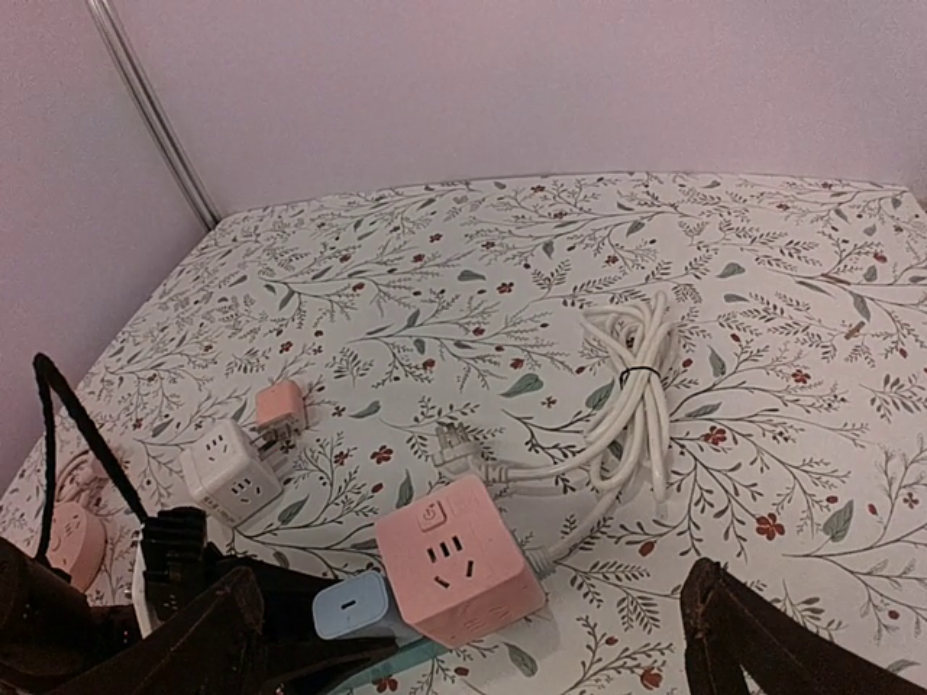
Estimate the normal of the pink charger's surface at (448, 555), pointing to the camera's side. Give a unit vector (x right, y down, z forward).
x=-0.29, y=-0.68, z=-0.68
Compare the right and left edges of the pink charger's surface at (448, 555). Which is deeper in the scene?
Left
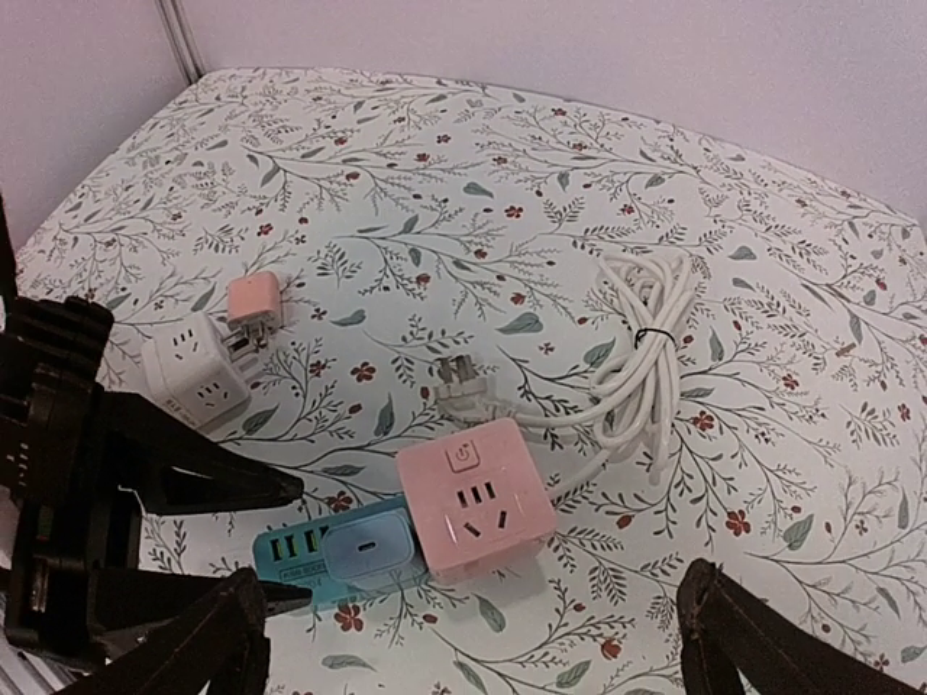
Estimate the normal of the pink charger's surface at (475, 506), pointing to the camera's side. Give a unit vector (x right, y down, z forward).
x=-0.03, y=-0.55, z=-0.83
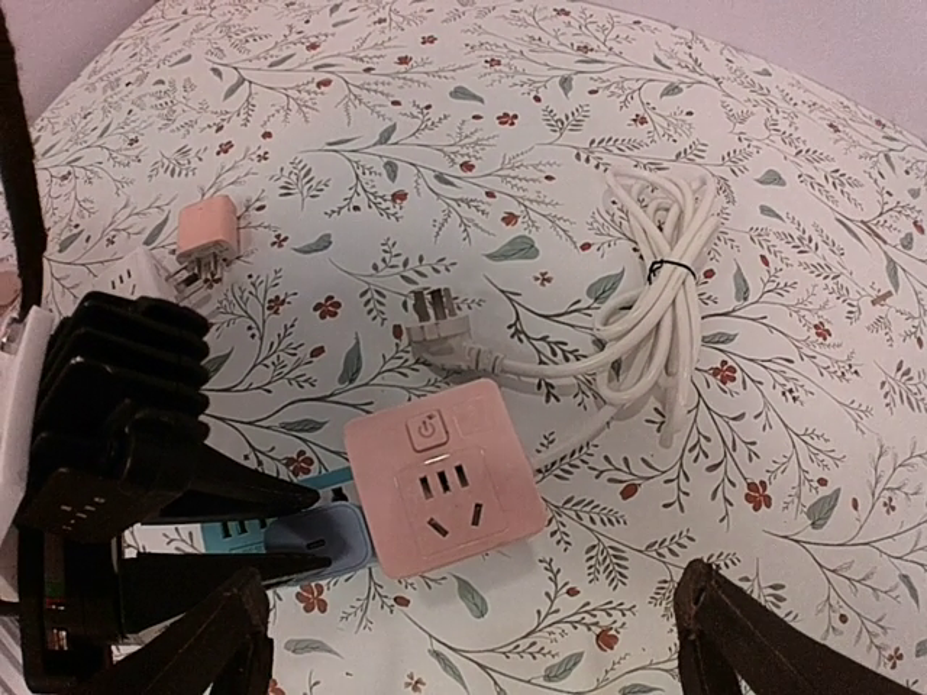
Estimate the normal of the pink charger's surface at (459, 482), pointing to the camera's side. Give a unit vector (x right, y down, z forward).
x=-0.03, y=-0.40, z=-0.92
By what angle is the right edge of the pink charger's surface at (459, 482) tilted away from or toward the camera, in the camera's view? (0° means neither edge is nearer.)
2° toward
